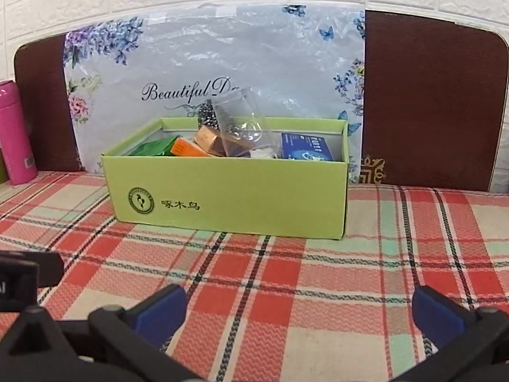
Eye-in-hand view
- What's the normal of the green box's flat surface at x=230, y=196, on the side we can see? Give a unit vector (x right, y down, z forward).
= (-0.22, 0.48, -0.85)
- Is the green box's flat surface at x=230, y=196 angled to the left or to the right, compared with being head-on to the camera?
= Left.
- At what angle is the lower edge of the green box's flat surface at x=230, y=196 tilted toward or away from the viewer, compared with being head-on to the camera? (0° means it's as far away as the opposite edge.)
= Away by 31°.
